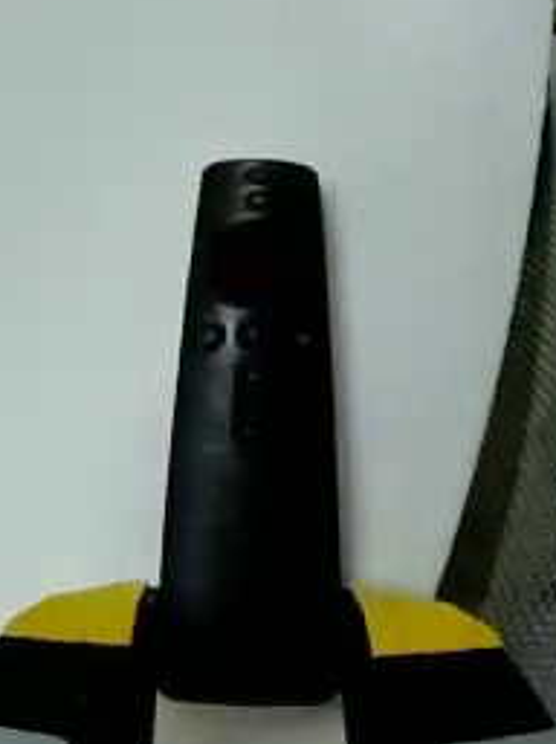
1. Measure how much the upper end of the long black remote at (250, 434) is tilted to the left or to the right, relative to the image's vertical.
3° to the right
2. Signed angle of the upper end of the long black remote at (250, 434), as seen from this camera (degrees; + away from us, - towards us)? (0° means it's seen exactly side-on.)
25
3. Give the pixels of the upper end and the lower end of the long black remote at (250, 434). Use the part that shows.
(263, 160) and (238, 704)
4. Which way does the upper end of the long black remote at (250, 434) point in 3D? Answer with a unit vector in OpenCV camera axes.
x=0.02, y=-0.90, z=0.43
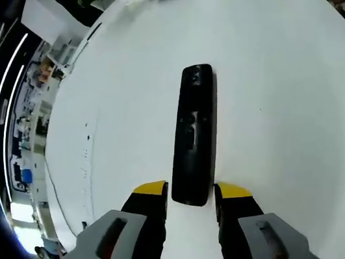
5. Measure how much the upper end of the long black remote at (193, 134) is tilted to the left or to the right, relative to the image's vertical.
4° to the right
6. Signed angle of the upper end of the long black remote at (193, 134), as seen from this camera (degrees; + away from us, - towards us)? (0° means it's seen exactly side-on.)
12
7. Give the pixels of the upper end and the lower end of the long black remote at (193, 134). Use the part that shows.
(198, 63) and (188, 205)
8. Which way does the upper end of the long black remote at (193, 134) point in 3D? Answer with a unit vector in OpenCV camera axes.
x=0.10, y=-0.98, z=0.19
